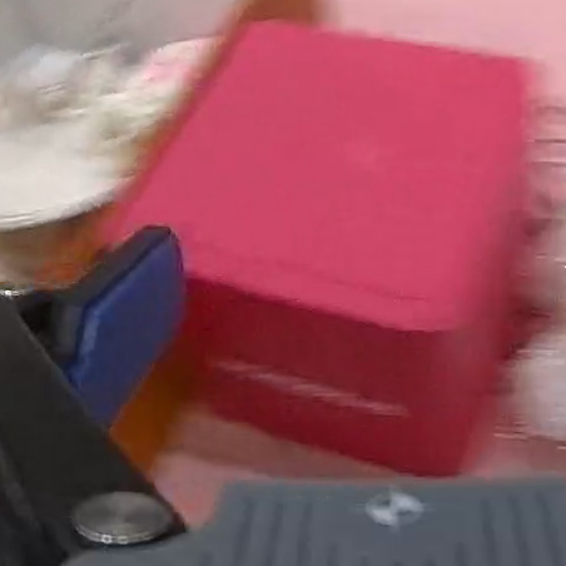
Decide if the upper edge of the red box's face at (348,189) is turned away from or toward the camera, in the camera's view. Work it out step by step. Normal (right, down, forward): x=-0.19, y=-0.56, z=-0.81
Result: away
